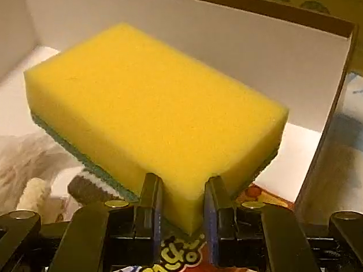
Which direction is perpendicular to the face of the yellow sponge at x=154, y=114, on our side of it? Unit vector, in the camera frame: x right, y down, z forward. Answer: x=0.02, y=-0.67, z=-0.74
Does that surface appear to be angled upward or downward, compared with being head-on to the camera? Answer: up
